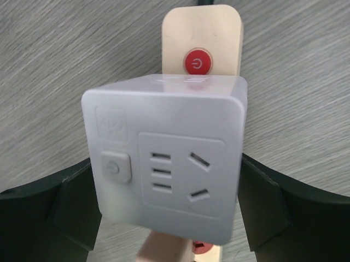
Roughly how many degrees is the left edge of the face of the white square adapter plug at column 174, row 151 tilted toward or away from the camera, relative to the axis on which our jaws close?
Away by 15 degrees.
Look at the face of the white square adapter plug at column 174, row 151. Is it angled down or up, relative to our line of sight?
Down.
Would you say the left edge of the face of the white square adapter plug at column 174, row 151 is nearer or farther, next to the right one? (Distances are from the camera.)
Farther.
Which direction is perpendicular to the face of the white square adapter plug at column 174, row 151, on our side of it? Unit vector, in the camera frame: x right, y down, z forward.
(-0.26, 0.32, -0.91)
